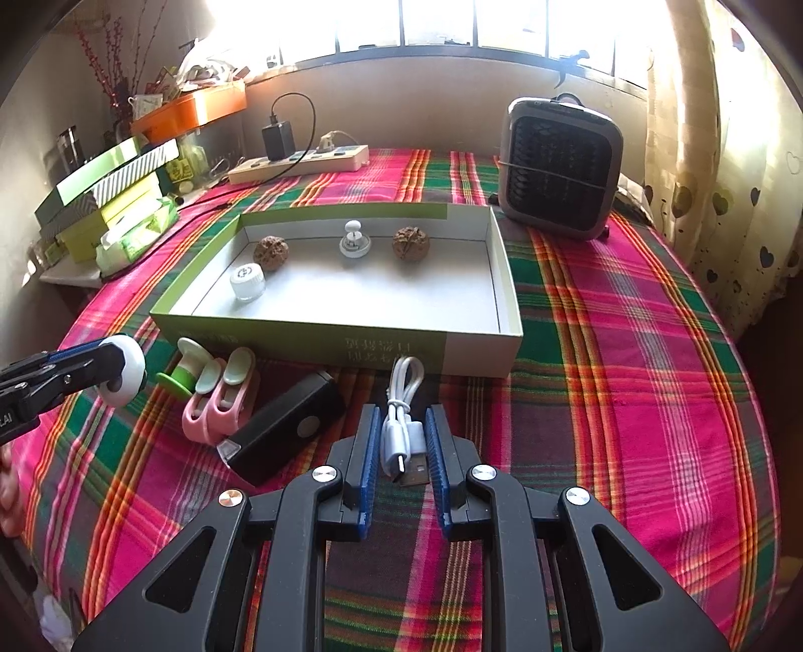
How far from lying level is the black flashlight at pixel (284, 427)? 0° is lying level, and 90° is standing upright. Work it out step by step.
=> Ends: right (336, 381); left (233, 472)
Axis, left to right (right, down, forward): x=0.65, y=-0.57, z=0.49
Up: x=-0.04, y=-0.69, z=-0.73
Result: 1 degree
